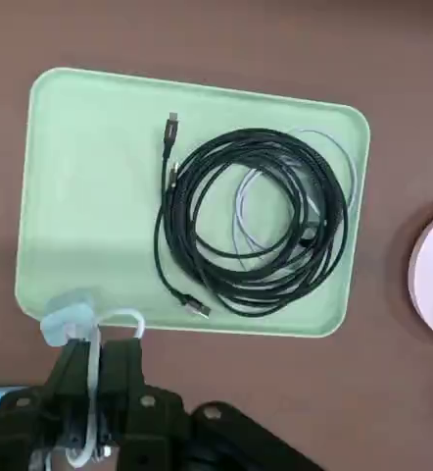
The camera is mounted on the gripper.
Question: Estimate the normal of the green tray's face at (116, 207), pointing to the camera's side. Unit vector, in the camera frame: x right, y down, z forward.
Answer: [0.32, 0.07, -0.94]

